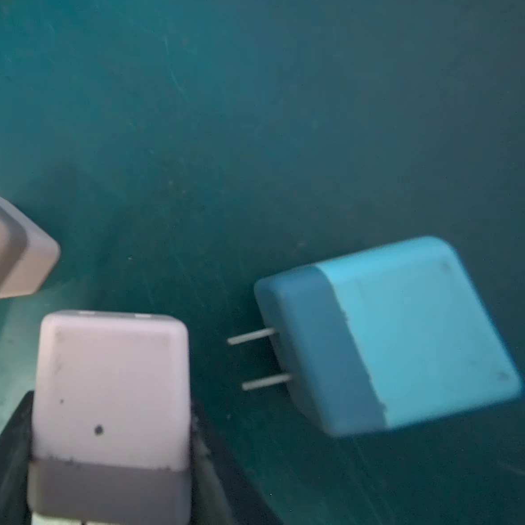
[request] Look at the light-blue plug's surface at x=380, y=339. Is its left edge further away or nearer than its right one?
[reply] Nearer
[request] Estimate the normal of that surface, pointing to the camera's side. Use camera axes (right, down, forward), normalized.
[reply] x=0.27, y=-0.14, z=-0.95
